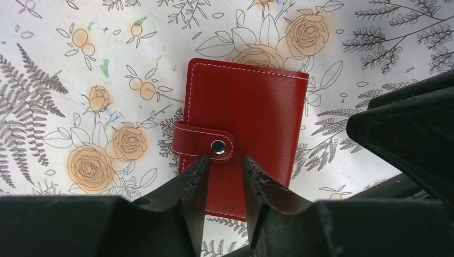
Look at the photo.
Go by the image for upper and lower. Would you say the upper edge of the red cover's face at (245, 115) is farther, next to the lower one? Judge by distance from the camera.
no

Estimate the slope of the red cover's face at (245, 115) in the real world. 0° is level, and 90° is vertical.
1 degree

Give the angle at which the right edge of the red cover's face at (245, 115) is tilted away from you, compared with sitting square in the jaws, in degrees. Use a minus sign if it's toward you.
-5

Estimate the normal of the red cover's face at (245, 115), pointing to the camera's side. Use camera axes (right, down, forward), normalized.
[-0.09, 0.19, -0.98]

